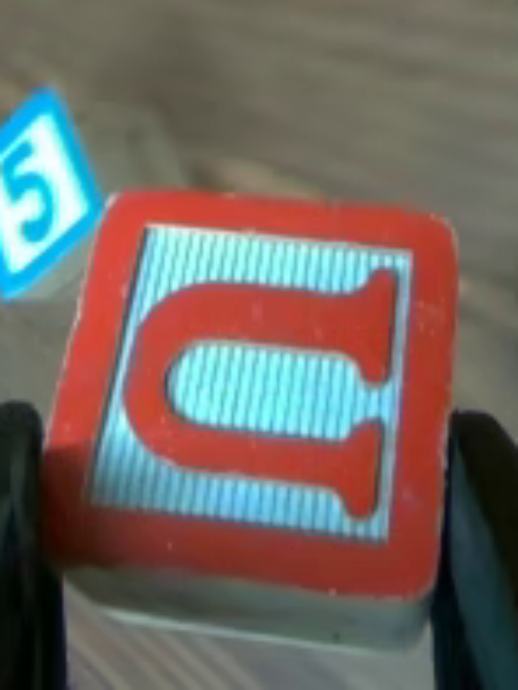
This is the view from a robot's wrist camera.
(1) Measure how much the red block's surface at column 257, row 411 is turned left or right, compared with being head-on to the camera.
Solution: Left by 7 degrees
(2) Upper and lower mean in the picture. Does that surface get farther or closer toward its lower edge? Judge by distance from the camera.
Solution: Closer
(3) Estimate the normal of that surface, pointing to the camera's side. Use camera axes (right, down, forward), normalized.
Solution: x=-0.12, y=-0.34, z=-0.93
